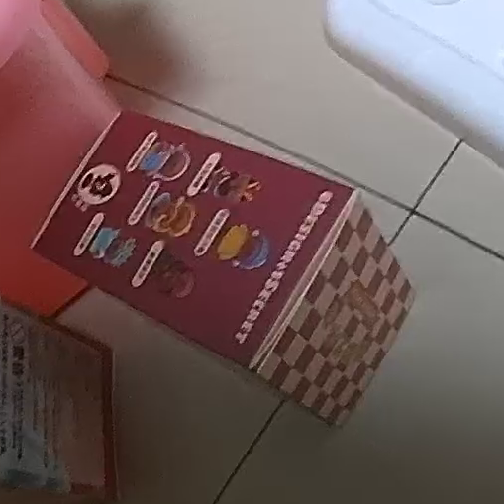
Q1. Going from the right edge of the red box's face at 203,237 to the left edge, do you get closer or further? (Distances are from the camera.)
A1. Further.

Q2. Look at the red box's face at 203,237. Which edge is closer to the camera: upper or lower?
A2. Lower.

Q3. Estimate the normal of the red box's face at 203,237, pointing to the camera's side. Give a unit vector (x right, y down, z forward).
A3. [-0.39, -0.40, -0.83]

